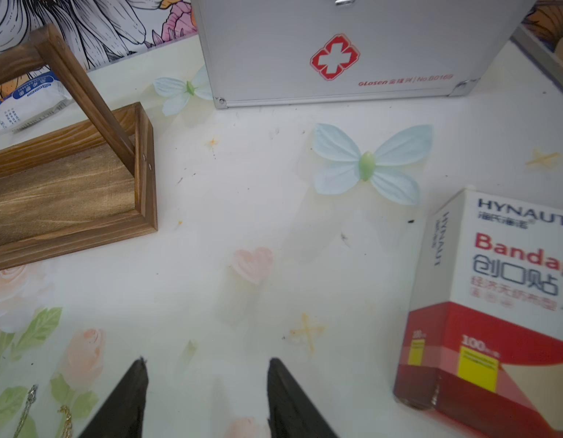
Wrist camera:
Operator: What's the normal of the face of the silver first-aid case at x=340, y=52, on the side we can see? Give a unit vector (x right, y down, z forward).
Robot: [-0.09, 0.90, -0.44]
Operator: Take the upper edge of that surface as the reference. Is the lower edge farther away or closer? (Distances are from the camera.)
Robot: farther away
